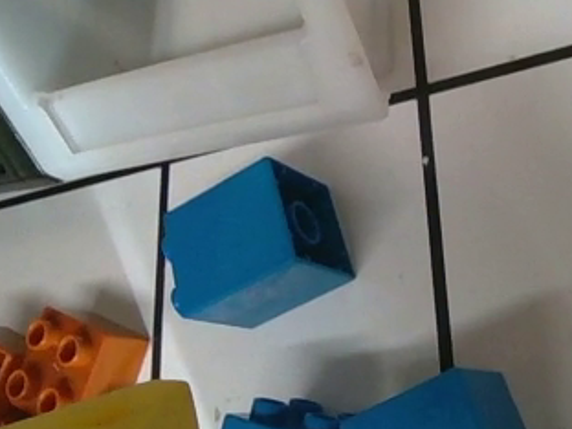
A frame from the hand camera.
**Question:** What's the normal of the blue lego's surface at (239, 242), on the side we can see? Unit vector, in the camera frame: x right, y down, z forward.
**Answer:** (-0.56, -0.22, -0.80)

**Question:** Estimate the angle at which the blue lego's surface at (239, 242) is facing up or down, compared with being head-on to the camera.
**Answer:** 14° up.

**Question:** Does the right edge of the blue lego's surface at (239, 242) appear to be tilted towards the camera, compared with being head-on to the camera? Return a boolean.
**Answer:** True

